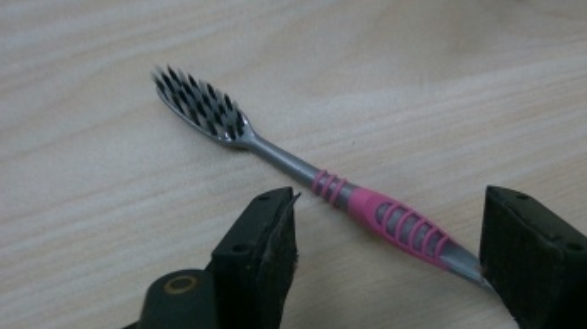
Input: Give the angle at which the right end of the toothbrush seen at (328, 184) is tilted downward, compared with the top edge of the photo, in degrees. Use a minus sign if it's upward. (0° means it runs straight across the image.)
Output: 30
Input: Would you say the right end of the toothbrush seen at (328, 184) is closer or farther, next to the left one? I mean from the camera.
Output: closer
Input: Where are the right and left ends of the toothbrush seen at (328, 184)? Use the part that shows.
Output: (493, 280) and (149, 79)
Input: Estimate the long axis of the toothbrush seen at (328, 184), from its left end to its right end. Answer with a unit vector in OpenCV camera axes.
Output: x=0.83, y=0.49, z=-0.26
